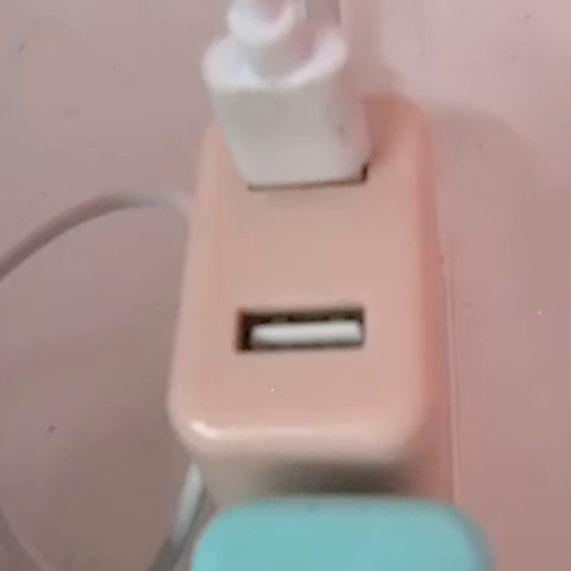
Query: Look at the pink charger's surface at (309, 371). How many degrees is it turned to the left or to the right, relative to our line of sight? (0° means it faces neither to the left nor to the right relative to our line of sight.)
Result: to the left by 10°
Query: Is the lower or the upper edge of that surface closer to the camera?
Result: the lower edge
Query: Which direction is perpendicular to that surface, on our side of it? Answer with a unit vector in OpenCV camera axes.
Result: (-0.18, -0.49, -0.85)
